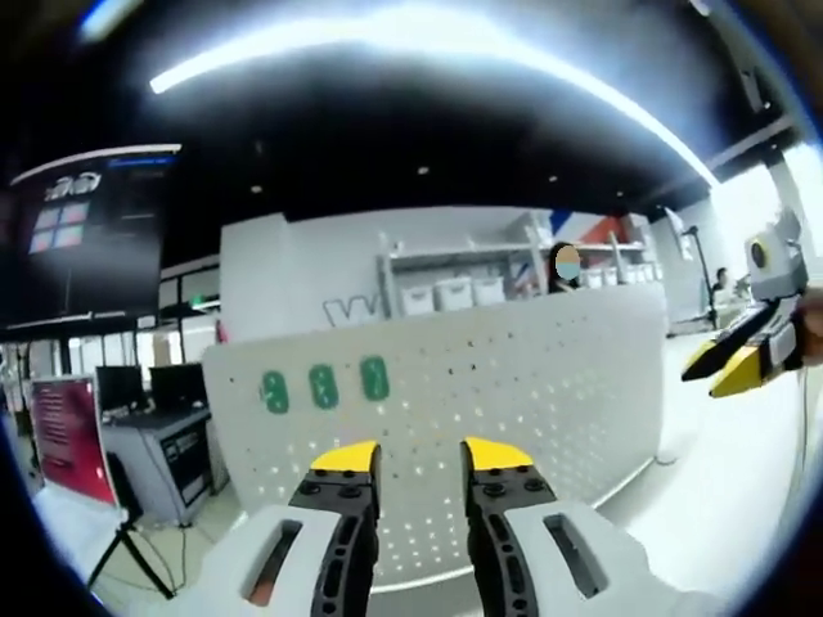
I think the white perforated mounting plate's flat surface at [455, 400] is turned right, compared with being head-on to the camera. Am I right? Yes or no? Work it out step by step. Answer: Normal (right, down, forward): x=0.18, y=-0.13, z=-0.97
Result: yes
